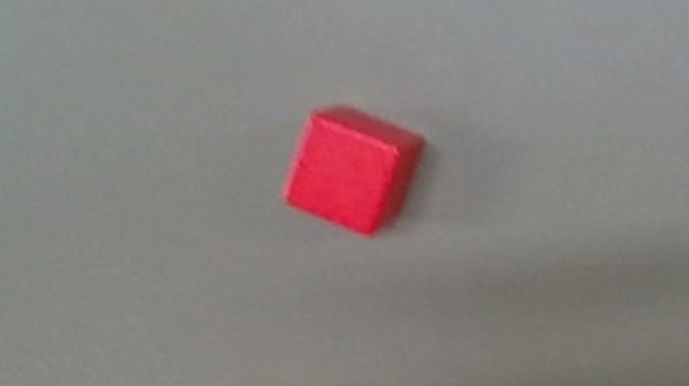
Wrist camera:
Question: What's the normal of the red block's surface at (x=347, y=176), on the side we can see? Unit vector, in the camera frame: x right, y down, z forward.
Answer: (-0.33, 0.15, -0.93)

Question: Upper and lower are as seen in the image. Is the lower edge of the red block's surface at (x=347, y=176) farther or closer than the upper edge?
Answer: farther

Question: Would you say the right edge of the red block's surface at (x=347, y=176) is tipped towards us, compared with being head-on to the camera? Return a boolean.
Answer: true

